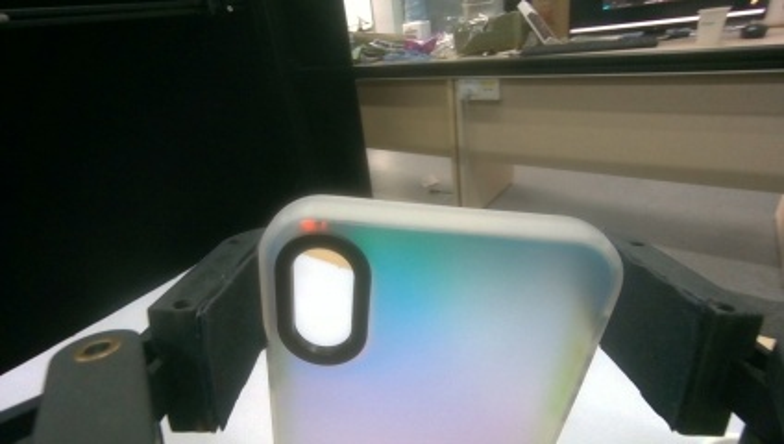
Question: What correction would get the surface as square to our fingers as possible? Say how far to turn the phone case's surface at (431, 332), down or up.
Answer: turn it 4° up

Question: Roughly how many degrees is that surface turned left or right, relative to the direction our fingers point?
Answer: 2° left

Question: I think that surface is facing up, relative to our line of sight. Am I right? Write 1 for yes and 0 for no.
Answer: 0

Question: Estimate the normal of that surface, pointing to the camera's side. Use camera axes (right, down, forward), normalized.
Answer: x=-0.02, y=0.38, z=-0.93

